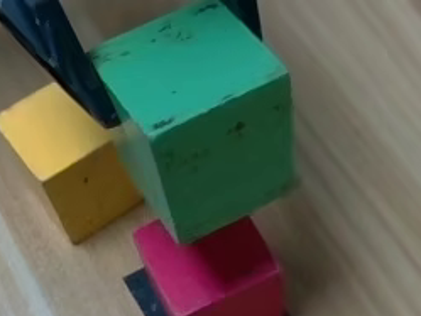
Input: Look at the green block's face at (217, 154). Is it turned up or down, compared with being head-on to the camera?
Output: Down.
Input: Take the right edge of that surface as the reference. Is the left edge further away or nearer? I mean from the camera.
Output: Nearer.
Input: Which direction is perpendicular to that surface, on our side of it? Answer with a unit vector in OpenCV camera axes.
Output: (0.44, 0.54, -0.72)
